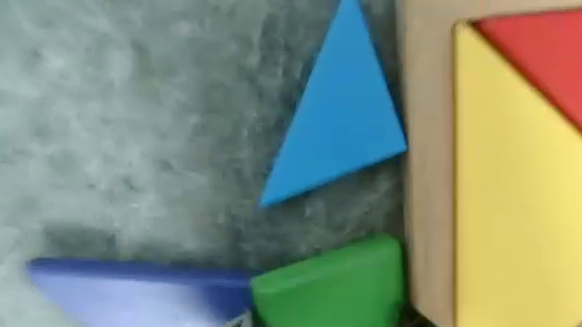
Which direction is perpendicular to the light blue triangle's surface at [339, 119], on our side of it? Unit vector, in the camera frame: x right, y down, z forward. (-0.04, 0.12, -0.99)
